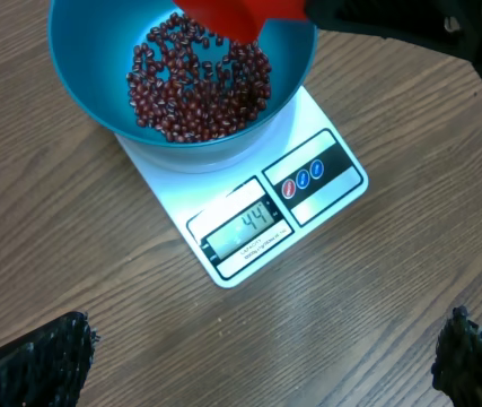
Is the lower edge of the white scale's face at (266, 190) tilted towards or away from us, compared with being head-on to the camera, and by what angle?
towards by 8 degrees
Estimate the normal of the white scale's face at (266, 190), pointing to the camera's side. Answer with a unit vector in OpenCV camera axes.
x=0.04, y=-0.10, z=-0.99
